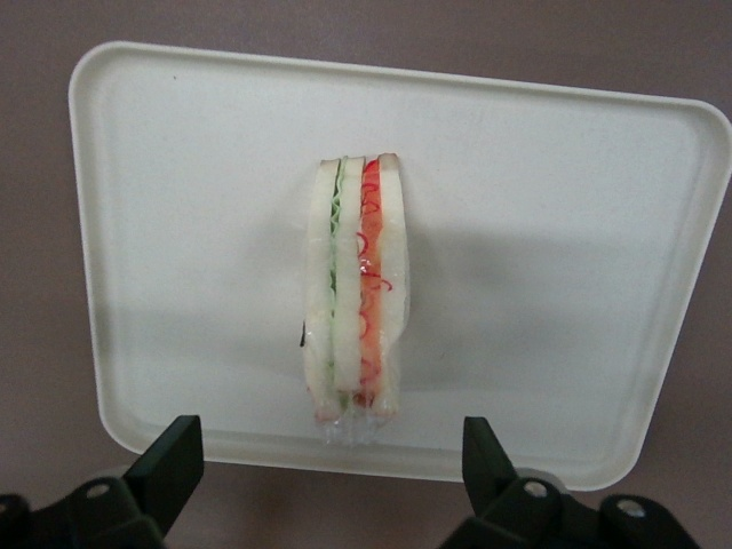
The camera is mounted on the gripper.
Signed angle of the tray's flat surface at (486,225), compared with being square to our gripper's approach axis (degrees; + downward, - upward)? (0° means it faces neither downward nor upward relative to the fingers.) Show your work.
Normal (right, down, forward): [-0.02, 0.28, -0.96]
Fingers: [0.00, -0.15, 0.99]
Result: 7
